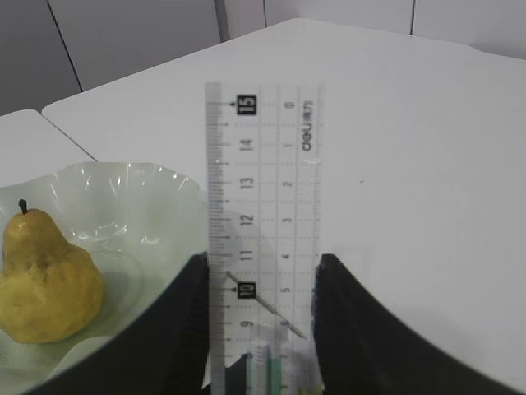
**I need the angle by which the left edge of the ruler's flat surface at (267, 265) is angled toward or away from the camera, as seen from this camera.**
5° toward

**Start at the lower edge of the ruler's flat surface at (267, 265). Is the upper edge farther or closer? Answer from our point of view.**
closer

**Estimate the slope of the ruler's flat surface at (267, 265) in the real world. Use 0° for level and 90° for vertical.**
68°

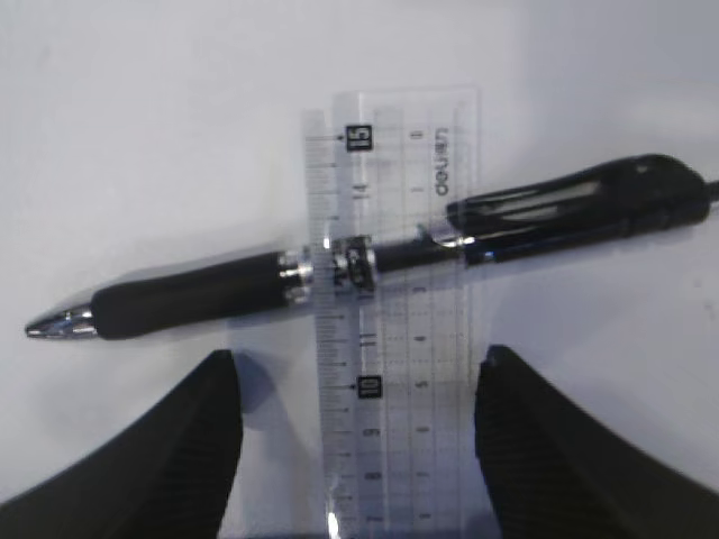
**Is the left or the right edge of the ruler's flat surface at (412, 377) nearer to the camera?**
left

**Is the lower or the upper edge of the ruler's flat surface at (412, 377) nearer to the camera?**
upper

